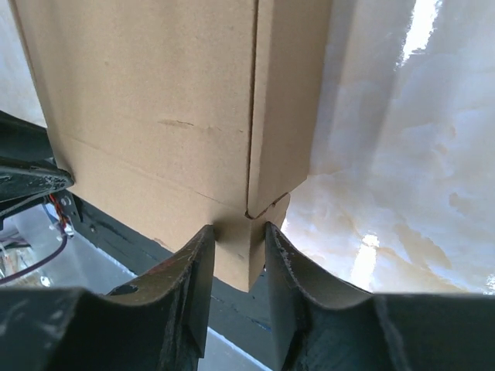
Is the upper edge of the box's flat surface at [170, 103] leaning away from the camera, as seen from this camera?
No
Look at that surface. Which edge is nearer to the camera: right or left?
The right edge
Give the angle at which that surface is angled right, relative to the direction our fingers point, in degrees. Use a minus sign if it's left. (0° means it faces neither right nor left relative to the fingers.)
-38
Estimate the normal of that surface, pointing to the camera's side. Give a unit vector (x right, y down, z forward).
x=-0.58, y=0.39, z=-0.71
